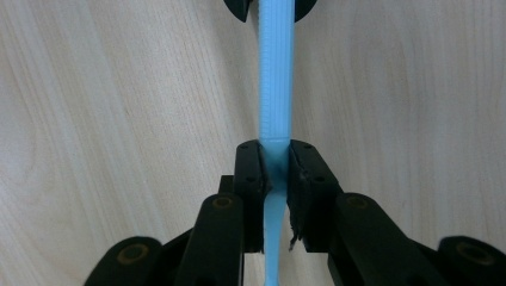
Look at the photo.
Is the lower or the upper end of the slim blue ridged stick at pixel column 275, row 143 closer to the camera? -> upper
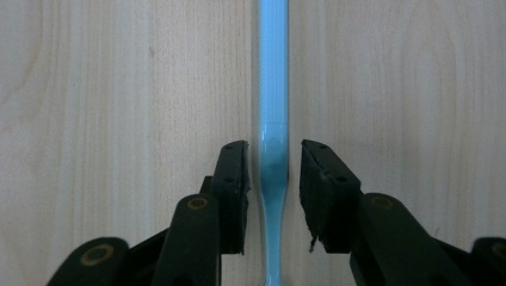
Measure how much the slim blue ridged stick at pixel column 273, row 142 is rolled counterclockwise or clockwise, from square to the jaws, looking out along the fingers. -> 0°
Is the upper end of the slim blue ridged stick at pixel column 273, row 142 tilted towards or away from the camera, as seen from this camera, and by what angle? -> 0°
